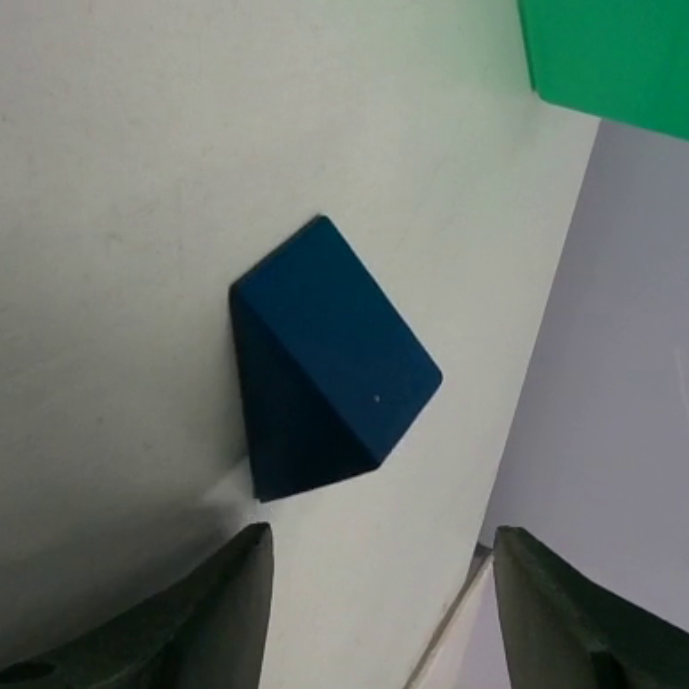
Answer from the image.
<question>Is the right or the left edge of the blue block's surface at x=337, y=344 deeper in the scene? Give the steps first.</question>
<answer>Normal (right, down, forward): x=0.66, y=-0.29, z=-0.70
Result: the right edge</answer>
